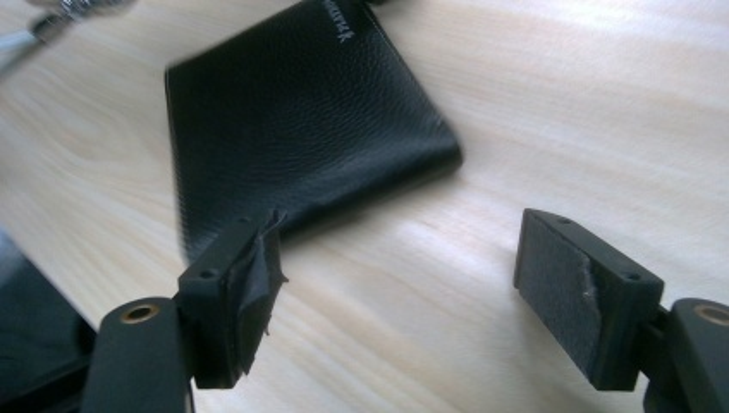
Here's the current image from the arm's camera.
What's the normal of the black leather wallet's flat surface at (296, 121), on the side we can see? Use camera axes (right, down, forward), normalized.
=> (-0.29, -0.34, -0.89)
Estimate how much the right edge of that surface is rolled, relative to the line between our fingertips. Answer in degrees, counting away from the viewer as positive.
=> -17
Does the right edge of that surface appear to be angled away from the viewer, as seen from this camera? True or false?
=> False.
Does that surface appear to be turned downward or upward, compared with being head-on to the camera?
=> Up.
